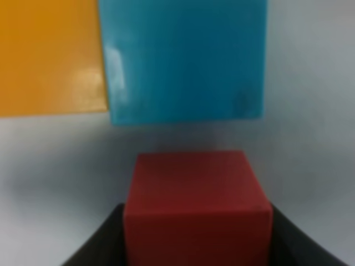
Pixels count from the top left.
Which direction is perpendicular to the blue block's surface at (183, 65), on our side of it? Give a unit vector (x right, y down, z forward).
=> [0.04, 0.23, -0.97]
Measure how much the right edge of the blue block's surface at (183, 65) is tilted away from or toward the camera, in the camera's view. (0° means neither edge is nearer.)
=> away by 4°
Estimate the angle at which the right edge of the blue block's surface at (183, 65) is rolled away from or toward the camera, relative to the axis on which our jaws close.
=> away by 1°
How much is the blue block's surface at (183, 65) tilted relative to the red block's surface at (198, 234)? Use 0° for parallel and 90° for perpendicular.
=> 6°
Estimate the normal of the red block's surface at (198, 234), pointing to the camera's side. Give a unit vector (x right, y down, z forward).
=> [0.04, 0.33, -0.94]
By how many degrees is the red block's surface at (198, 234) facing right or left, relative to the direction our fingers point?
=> 0°
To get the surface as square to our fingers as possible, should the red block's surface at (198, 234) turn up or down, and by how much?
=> turn it down by 3°
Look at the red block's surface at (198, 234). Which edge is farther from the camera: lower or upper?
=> lower
